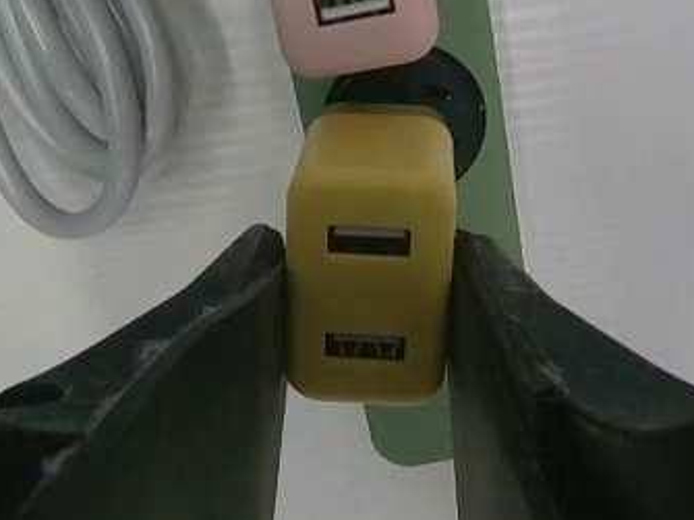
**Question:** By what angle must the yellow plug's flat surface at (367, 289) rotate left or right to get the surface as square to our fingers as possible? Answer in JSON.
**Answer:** {"turn": "none", "degrees": 0}

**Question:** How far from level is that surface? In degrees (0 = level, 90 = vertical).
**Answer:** 6 deg

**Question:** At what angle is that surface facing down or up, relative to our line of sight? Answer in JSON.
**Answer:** {"direction": "down", "degrees": 24}

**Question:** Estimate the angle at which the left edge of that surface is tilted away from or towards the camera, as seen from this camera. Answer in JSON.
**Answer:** {"direction": "away", "degrees": 1}

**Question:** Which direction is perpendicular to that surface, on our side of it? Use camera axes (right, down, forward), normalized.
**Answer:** [-0.05, 0.37, -0.93]

